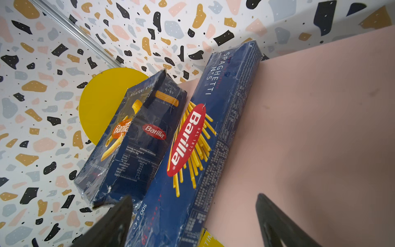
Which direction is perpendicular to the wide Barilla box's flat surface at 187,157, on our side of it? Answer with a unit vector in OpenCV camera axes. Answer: (-0.60, -0.48, -0.64)
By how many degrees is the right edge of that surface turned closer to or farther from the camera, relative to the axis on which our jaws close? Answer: 38° closer
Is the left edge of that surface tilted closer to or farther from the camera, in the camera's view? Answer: farther
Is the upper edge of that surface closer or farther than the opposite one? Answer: farther
